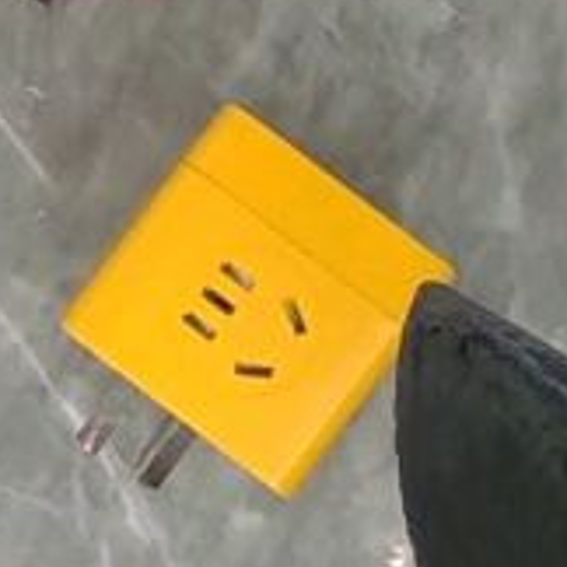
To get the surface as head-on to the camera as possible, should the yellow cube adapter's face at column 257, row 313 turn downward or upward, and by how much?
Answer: Turn it up by 4°
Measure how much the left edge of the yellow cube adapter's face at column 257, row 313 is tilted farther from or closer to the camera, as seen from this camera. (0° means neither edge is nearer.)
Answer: Closer by 6°
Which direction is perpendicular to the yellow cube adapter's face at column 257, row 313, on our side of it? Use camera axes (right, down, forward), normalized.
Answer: x=0.12, y=0.05, z=-0.99
